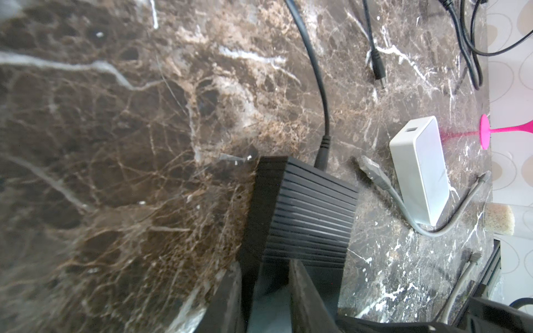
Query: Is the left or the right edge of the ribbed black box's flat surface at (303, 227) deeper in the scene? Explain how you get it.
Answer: Normal (right, down, forward): (0.51, 0.00, -0.86)
Result: right
